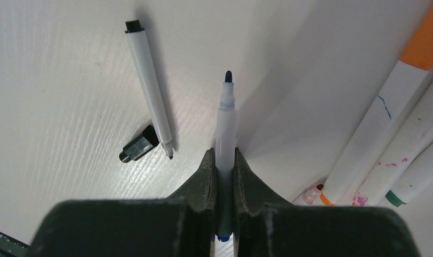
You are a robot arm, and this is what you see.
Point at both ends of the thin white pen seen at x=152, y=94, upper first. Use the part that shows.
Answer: x=132, y=20 and x=170, y=159
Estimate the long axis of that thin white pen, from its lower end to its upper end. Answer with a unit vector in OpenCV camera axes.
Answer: x=-0.12, y=-0.85, z=-0.51
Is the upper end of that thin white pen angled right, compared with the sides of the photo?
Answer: no
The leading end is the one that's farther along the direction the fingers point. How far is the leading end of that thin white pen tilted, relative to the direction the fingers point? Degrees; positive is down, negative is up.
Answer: -70
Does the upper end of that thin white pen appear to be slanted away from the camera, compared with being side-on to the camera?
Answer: no
